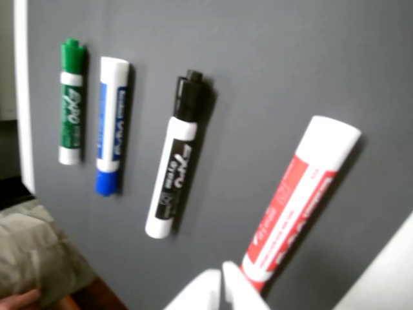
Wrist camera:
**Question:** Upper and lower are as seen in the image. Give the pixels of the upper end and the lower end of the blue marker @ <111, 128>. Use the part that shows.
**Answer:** <117, 58> and <105, 196>

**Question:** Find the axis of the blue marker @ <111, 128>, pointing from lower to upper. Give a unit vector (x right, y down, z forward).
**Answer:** x=0.25, y=-0.89, z=-0.38

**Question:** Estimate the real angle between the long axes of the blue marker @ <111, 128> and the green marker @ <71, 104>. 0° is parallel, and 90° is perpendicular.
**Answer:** 1°

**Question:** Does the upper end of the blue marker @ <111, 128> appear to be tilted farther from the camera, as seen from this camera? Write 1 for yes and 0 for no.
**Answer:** 0

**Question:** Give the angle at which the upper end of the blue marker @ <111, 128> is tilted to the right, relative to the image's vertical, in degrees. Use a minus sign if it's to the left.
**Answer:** 5

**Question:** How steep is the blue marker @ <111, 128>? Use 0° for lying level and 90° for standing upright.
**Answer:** 1°

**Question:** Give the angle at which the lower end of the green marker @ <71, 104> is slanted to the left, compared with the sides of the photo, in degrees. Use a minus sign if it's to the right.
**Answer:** 1

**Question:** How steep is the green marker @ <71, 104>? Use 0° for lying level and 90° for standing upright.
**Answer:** 1°

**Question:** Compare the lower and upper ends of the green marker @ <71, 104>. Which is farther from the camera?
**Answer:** lower

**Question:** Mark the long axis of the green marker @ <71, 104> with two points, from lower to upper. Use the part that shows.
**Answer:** <70, 164> and <73, 39>

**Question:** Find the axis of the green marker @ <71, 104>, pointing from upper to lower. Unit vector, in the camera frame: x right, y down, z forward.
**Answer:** x=-0.26, y=0.89, z=0.38

